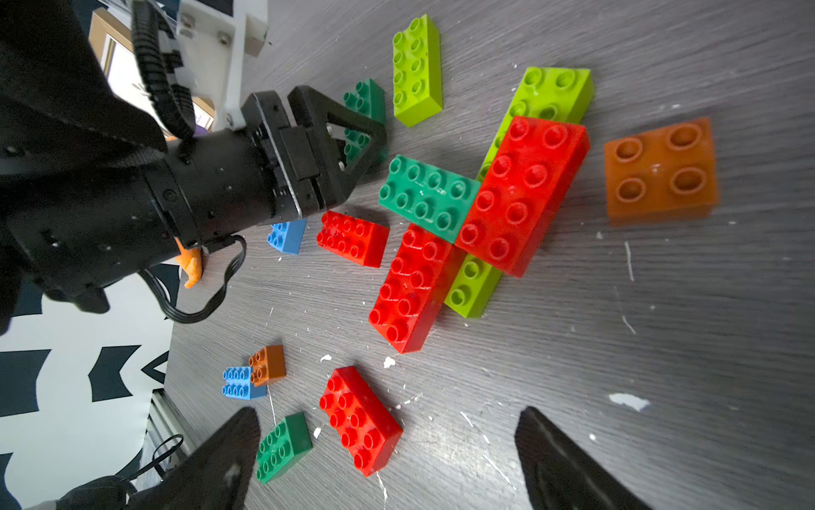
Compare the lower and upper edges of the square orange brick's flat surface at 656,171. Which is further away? upper
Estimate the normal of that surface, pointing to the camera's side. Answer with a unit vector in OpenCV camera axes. [-0.64, -0.13, -0.76]
